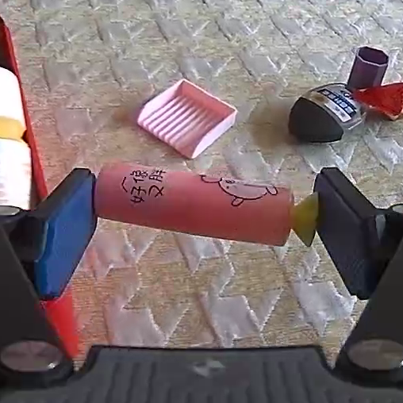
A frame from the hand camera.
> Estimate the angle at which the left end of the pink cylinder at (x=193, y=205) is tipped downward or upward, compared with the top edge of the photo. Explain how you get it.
Ends: left (x=94, y=189); right (x=293, y=217)
Result: 8 degrees upward
